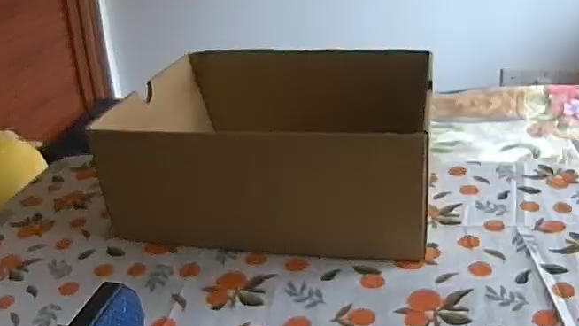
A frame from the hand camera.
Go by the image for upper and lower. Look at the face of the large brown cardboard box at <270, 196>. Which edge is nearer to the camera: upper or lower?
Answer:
The upper edge.
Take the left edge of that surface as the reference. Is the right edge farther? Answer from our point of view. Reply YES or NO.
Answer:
NO
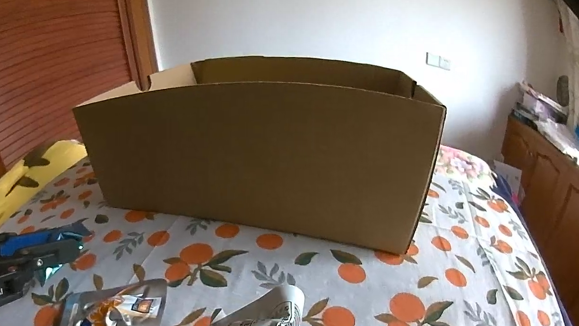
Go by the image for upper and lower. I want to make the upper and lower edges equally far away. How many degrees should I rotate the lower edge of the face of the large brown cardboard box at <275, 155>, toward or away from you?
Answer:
Turn it toward me by 26 degrees.
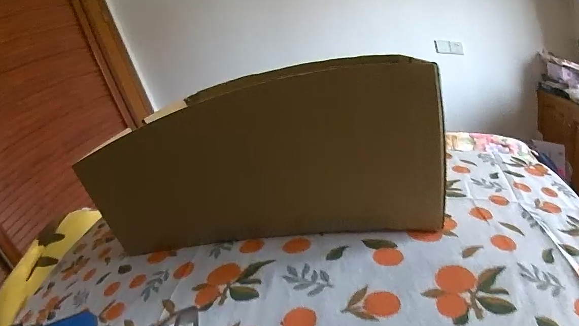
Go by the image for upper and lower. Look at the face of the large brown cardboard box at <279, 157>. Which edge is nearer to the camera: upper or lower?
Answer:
The upper edge.
